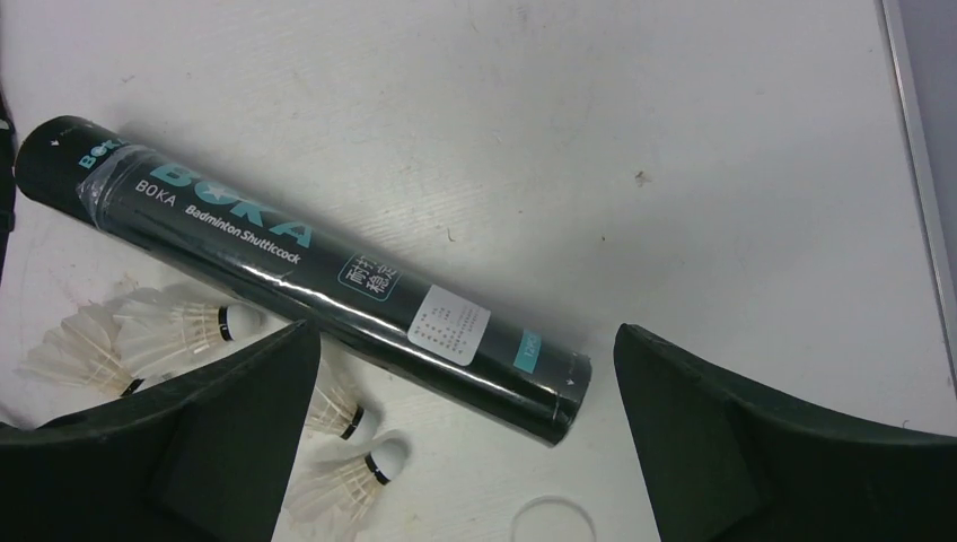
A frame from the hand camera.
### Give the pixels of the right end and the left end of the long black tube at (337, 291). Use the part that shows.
(579, 407) and (25, 140)

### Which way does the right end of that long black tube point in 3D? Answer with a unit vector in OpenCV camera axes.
(0.90, 0.43, 0.00)

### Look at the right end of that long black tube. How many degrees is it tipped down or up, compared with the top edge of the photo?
down by 26°

